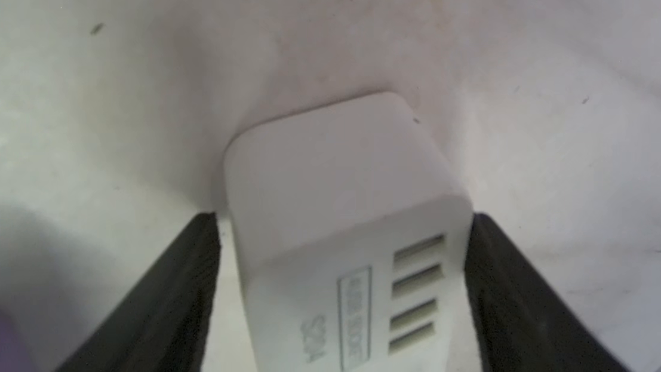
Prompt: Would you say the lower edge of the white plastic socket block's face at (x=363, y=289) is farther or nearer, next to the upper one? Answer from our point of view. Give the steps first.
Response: Normal (right, down, forward): x=0.30, y=0.66, z=-0.69
Result: farther

